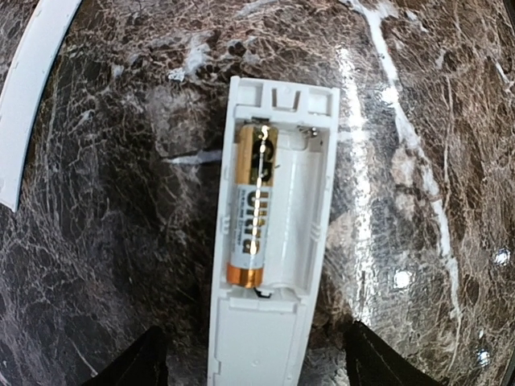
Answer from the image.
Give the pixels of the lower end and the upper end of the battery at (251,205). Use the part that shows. (241,287) and (261,123)
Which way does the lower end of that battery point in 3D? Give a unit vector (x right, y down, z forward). (-0.12, 0.99, 0.02)
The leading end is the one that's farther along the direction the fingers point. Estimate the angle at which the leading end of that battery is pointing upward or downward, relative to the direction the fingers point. up by 68 degrees
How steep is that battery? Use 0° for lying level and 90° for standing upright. 2 degrees
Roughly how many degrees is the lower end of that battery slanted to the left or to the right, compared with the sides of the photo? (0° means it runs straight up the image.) left by 7 degrees
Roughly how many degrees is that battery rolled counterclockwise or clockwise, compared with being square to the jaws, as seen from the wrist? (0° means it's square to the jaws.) CW by 9 degrees
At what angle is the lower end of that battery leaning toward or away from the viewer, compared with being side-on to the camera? away by 4 degrees
